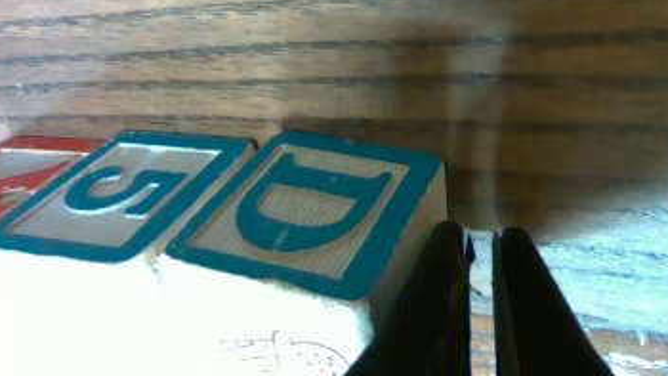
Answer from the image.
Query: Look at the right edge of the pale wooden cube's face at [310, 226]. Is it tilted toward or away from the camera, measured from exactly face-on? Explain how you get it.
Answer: Normal (right, down, forward): (-0.22, -0.73, -0.64)
Result: Toward the camera
